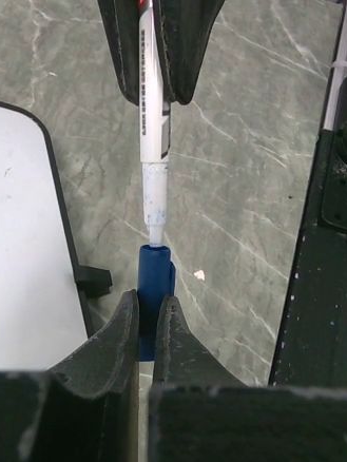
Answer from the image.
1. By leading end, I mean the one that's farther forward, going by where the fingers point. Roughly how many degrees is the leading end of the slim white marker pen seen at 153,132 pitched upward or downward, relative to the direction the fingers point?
Upward by 59 deg
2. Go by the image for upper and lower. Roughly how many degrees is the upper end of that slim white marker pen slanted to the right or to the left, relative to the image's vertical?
To the left by 2 deg
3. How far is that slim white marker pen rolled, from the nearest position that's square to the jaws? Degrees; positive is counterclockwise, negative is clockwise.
2
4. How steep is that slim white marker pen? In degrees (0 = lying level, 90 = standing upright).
45 deg
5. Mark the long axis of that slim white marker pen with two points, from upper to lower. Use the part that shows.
148,0 and 157,246
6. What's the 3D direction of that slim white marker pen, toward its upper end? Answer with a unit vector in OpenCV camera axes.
x=-0.02, y=-0.96, z=-0.28
